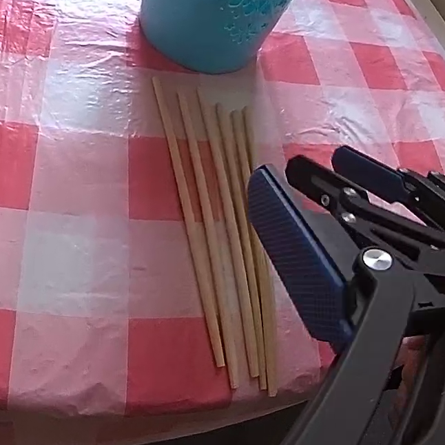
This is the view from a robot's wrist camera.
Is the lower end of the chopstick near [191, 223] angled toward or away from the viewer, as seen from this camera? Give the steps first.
Ends: lower [220, 367]; upper [154, 76]
Axis, upper to lower (right, down, forward): x=0.26, y=0.92, z=-0.28
Result: Toward.
